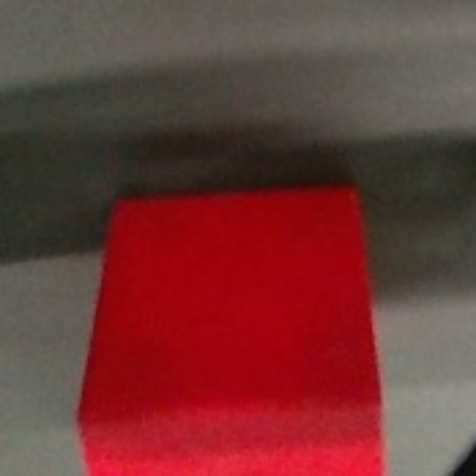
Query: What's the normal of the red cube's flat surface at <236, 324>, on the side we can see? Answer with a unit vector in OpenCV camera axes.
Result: x=-0.08, y=-0.73, z=-0.68
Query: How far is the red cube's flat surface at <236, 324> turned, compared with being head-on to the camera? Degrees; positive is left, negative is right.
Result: 6
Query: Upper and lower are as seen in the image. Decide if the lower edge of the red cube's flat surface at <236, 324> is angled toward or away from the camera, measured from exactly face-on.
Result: Toward.
